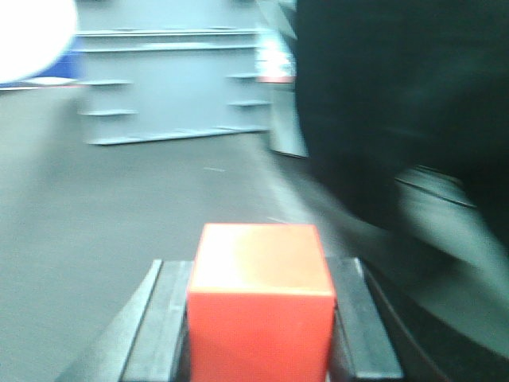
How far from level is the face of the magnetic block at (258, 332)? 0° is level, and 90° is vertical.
83 degrees
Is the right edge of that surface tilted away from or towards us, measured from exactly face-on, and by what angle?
0 degrees
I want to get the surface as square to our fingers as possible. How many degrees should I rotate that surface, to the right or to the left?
Turn it to the right by 1 degree
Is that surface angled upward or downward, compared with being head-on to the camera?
Downward
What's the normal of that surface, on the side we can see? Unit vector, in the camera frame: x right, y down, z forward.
[-0.01, 0.35, -0.94]
